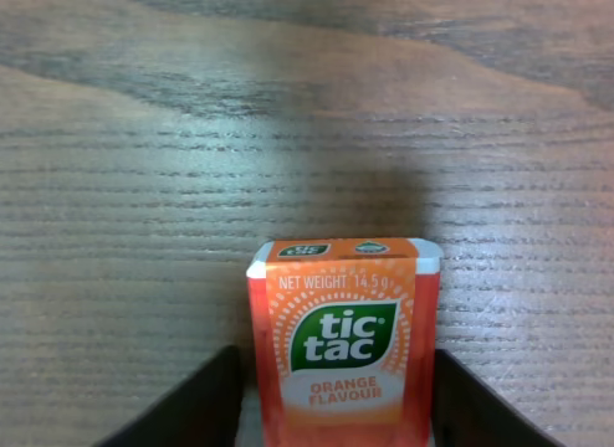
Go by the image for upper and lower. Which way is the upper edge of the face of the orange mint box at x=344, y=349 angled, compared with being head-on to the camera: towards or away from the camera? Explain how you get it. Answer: Normal (right, down, forward): [-0.03, 0.20, -0.98]
Result: towards
